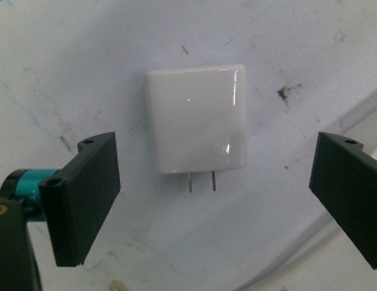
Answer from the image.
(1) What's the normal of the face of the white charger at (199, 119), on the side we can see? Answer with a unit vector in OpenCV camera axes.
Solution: [-0.02, 0.26, -0.97]
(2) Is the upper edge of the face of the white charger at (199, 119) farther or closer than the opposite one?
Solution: closer
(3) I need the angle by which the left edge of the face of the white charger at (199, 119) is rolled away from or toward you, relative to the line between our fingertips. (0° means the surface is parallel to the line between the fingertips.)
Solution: 0 deg
